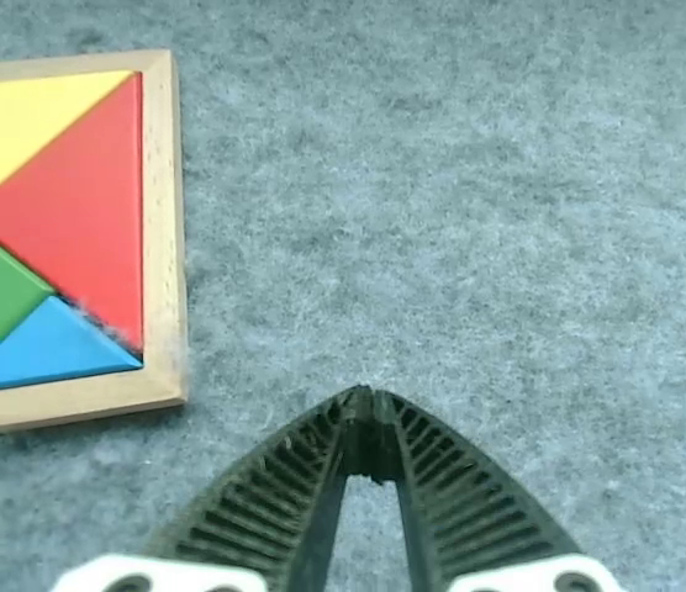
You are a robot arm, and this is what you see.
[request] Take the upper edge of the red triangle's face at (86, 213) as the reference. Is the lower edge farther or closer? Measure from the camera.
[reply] closer
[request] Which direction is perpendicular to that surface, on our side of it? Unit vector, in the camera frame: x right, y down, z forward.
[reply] [-0.02, -0.37, -0.93]
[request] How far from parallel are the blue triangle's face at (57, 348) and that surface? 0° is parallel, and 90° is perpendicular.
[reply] 1 degree
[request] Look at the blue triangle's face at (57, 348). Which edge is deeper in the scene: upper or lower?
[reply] upper
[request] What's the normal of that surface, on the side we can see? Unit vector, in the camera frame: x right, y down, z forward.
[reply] [-0.04, -0.36, -0.93]
